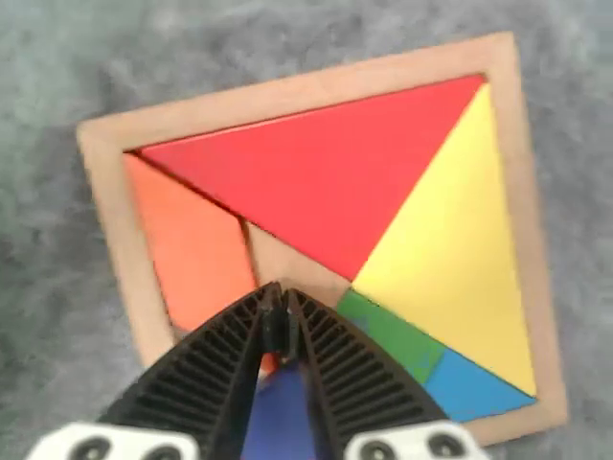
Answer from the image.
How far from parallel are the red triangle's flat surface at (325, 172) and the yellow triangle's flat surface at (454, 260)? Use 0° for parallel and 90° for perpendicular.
2 deg
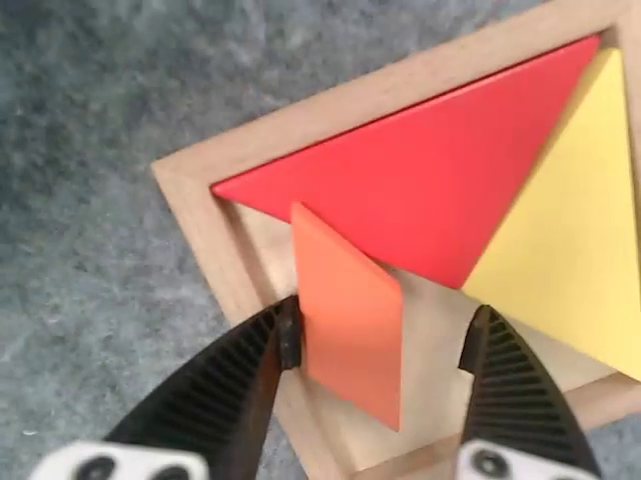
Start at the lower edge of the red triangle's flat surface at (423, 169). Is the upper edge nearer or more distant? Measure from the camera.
nearer
